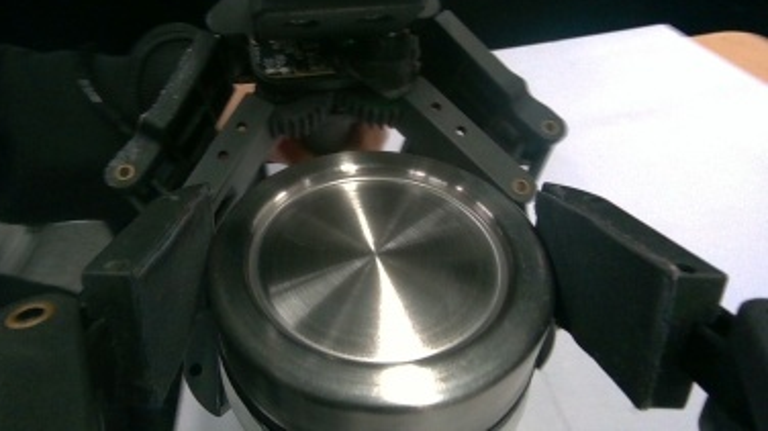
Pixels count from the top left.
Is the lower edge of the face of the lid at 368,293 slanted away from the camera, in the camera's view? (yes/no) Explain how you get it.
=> Normal (right, down, forward): (0.09, -0.63, -0.77)
Result: no
